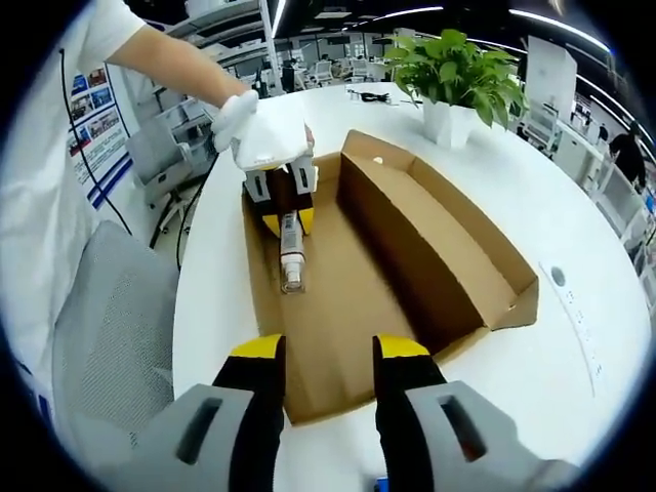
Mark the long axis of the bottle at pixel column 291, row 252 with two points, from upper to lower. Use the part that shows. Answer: column 290, row 211 and column 293, row 292
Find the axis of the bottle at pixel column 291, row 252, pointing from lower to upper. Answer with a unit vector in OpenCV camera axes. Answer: x=-0.11, y=-0.87, z=0.49
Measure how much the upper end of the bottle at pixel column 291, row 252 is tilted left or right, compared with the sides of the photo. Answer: Left by 2°
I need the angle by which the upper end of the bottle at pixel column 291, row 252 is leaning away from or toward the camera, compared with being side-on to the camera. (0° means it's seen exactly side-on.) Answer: Away by 29°
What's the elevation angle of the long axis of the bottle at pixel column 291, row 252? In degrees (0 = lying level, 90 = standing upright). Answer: 11°
